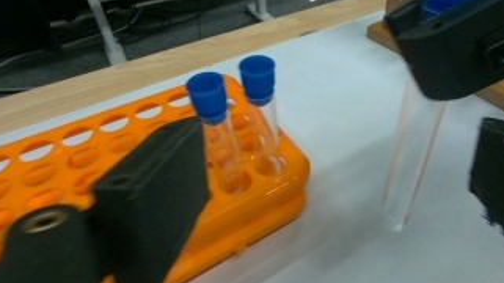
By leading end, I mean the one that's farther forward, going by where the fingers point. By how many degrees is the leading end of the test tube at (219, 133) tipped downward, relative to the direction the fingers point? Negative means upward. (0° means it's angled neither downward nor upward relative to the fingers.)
62

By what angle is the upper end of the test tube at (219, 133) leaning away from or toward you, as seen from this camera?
47° toward

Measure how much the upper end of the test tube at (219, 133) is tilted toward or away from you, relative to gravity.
3° toward

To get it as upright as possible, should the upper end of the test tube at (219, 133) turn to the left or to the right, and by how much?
turn it 2° right

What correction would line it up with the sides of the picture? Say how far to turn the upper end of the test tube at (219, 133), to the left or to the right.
turn it 16° right

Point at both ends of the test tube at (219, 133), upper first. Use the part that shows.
(202, 73) and (236, 193)

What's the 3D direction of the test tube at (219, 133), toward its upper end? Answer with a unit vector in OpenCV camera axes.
x=-0.13, y=-0.66, z=-0.74

